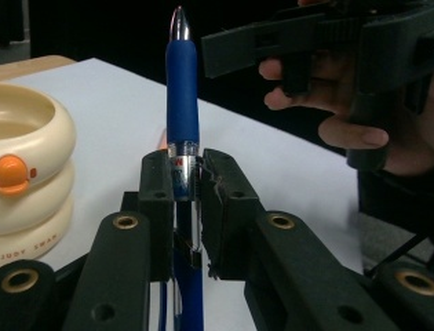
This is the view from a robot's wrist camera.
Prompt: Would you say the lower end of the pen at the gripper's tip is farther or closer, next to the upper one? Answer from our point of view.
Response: closer

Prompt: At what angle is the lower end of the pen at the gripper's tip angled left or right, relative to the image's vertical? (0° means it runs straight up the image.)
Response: right by 2 deg

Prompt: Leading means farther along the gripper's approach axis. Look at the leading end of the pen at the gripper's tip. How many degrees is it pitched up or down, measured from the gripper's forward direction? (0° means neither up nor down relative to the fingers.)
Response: up by 61 deg

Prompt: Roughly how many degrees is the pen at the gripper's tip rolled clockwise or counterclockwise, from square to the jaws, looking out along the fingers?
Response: counterclockwise by 1 deg

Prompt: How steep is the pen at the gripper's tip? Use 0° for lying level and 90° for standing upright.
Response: 42 deg

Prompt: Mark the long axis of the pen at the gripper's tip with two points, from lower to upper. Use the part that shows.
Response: (189, 330) and (180, 7)

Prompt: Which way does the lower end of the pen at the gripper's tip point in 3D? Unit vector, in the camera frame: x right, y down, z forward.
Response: [0.05, 0.98, -0.19]

